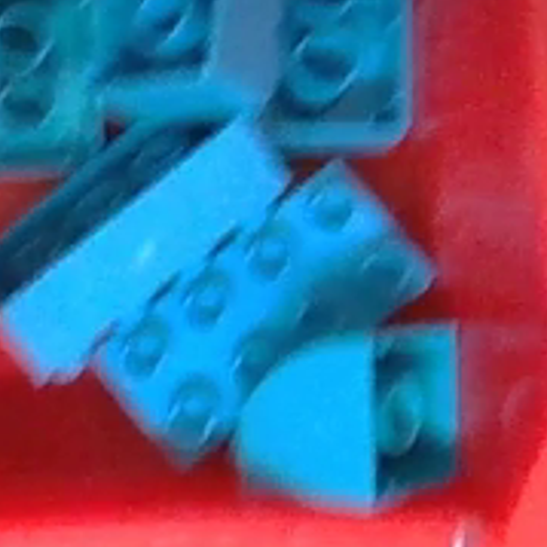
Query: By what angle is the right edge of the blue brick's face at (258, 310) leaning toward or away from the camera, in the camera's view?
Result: 4° away.
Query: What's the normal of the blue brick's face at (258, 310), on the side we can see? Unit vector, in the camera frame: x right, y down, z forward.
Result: [0.08, -0.11, -0.99]
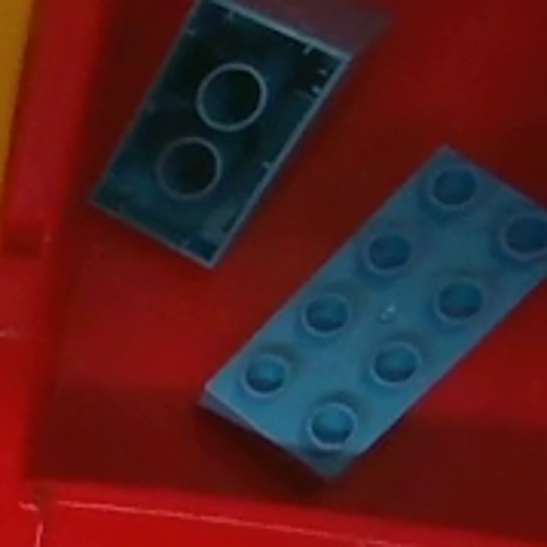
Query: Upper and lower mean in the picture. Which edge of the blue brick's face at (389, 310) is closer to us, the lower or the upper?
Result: Lower.
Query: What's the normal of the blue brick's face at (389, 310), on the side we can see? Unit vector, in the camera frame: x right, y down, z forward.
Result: [0.12, -0.33, -0.94]
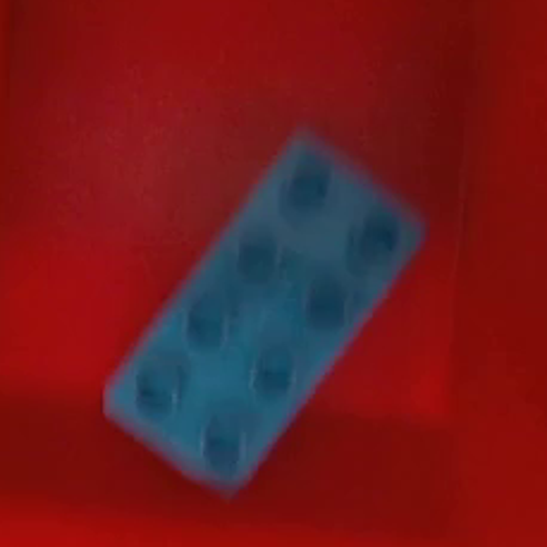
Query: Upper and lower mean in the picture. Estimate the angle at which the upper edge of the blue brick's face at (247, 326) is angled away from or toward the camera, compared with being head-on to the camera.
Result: 4° away.
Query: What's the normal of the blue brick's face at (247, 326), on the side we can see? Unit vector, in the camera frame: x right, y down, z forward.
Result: [0.10, -0.13, -0.99]
